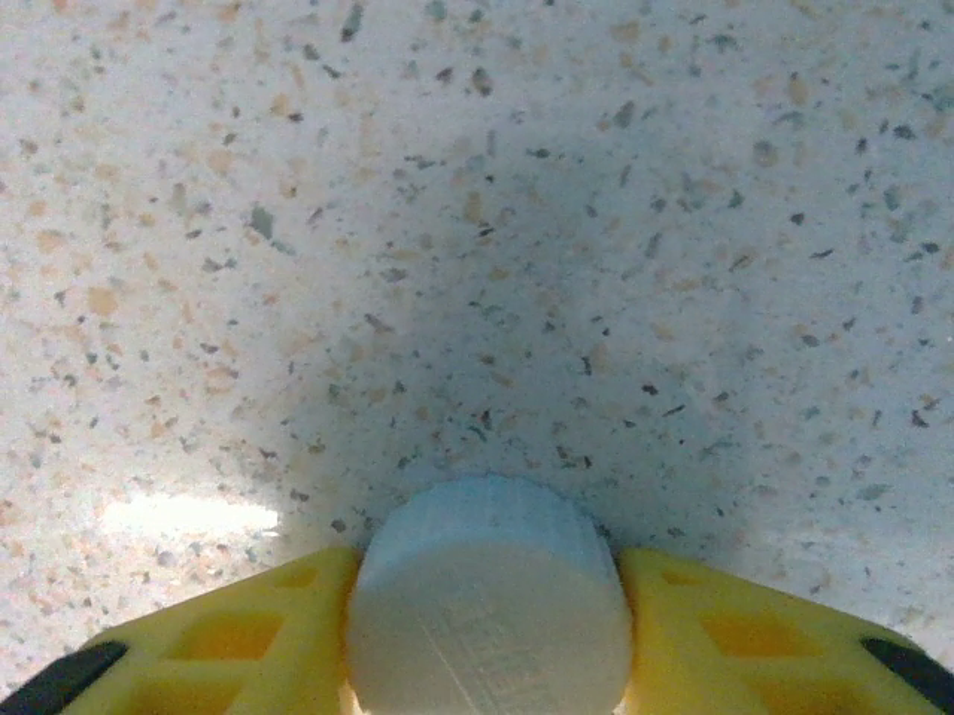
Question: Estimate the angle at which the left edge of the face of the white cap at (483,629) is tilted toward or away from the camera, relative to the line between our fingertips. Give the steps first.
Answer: Normal (right, down, forward): [-0.03, 0.21, -0.98]
Line between the fingertips: [1.00, -0.01, -0.01]
Result: 1° away

